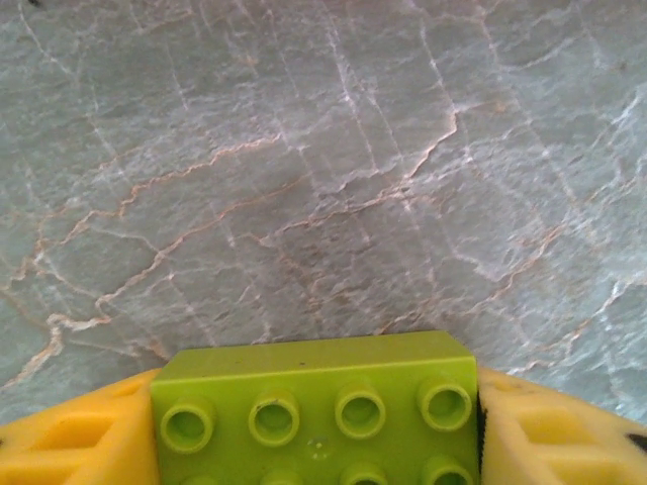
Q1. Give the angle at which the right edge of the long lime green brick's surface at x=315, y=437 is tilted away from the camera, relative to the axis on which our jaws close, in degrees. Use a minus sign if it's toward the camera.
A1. 2

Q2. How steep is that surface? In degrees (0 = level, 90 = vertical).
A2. 2°

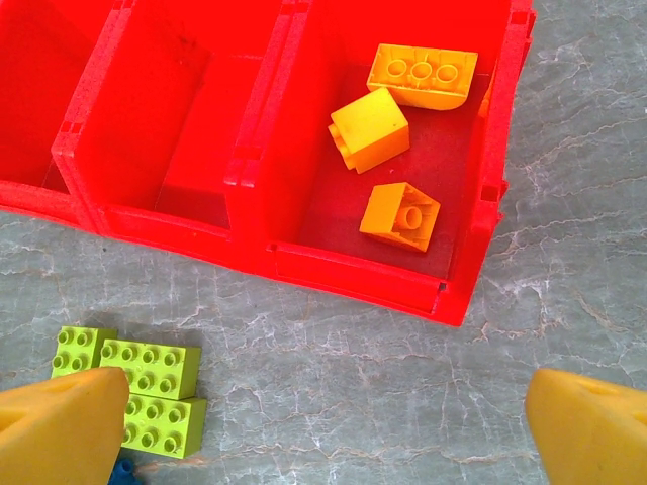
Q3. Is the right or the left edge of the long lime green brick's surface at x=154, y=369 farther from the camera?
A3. left

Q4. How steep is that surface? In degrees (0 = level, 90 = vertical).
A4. 1°

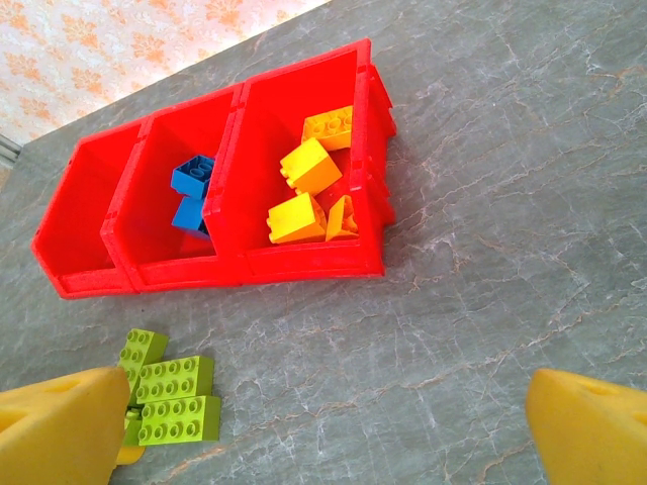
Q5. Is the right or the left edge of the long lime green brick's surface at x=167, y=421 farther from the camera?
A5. left

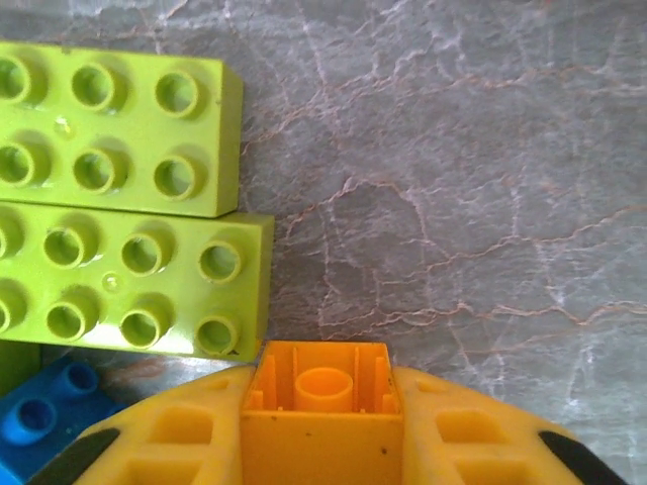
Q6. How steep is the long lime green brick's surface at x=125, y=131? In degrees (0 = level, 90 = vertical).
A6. 1°

